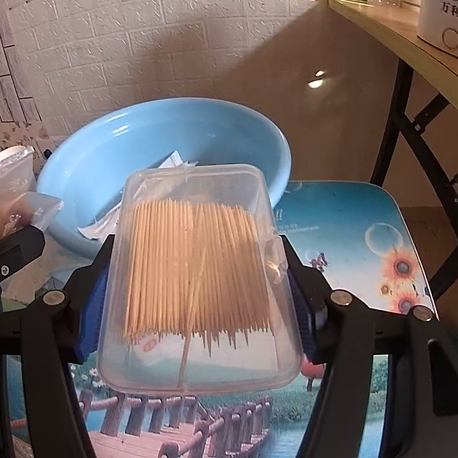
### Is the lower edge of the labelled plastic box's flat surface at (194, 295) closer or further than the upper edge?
Closer

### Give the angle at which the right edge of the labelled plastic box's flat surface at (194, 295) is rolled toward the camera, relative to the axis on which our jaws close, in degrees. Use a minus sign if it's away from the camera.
5

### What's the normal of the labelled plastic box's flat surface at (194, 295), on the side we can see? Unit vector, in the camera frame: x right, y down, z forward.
[0.01, -0.56, -0.83]

